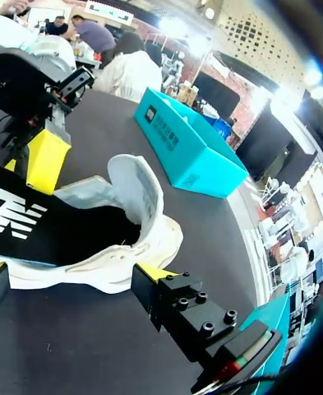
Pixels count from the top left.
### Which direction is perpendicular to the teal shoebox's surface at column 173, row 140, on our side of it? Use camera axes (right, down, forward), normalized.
(-0.74, -0.12, -0.66)

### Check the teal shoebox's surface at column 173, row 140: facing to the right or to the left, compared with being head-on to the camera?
To the left

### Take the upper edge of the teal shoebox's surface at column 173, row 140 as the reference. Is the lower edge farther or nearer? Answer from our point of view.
Nearer

